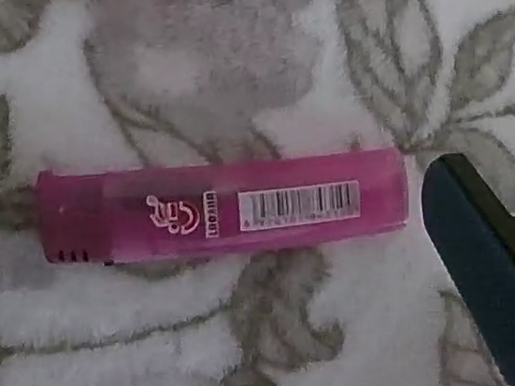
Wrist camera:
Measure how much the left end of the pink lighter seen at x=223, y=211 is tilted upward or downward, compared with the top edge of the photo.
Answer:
6° downward.
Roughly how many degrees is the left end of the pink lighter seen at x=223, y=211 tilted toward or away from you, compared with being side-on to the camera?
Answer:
7° toward me.
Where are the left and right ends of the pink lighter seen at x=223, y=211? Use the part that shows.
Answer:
x=38, y=223 and x=407, y=184
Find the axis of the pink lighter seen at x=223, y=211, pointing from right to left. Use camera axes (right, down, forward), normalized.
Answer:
(-0.98, 0.11, -0.17)
